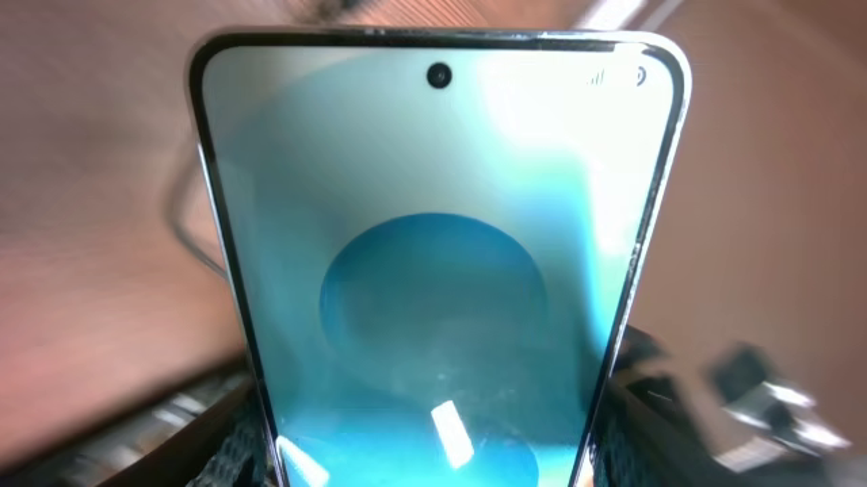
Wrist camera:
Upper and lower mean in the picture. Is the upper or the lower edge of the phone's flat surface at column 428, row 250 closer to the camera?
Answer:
upper
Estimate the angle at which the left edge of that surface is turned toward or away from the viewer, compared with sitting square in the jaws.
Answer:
toward by 2 degrees
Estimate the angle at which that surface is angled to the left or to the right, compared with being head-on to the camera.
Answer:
right by 1 degree
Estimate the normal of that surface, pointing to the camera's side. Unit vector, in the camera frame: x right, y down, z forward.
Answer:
x=0.02, y=0.41, z=-0.91
